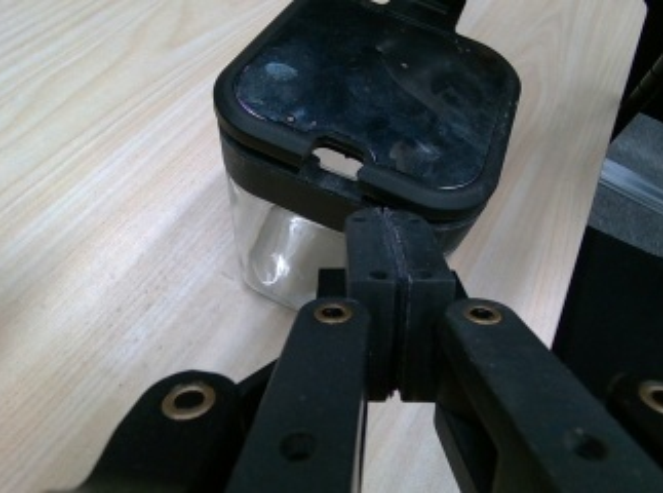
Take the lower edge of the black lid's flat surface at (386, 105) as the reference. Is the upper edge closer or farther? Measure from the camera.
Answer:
farther
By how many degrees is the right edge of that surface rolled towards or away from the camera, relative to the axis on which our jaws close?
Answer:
10 deg away
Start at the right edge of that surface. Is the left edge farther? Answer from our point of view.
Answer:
no
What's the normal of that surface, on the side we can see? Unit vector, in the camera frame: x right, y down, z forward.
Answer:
(0.14, -0.51, -0.85)
